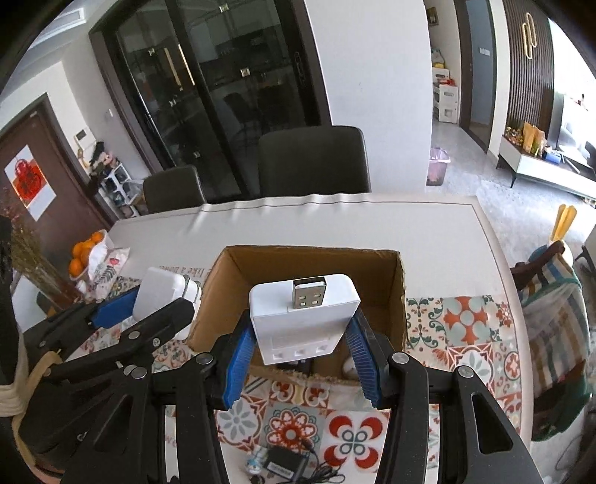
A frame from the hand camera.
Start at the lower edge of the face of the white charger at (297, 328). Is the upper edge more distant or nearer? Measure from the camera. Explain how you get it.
Normal (right, down, forward): [0.17, 0.65, -0.74]
Result: Nearer
